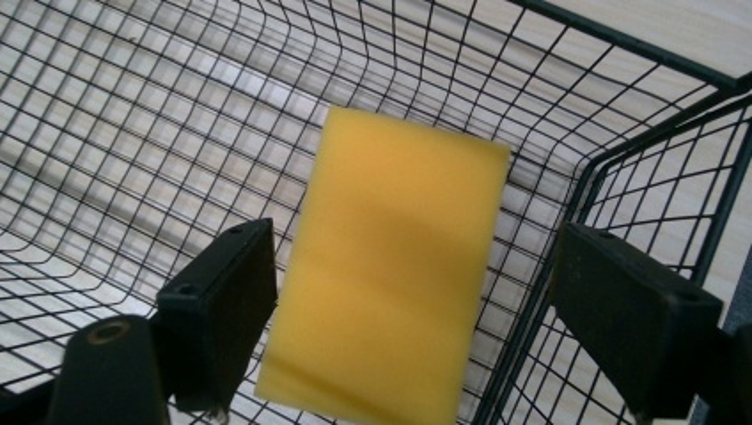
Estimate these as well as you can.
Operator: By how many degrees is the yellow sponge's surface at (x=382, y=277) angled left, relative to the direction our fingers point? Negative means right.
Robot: 3
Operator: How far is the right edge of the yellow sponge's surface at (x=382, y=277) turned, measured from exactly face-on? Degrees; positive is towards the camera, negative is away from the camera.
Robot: 1
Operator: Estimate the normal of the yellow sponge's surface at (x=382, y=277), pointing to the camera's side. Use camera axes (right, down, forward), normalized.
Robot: [-0.04, -0.13, -0.99]
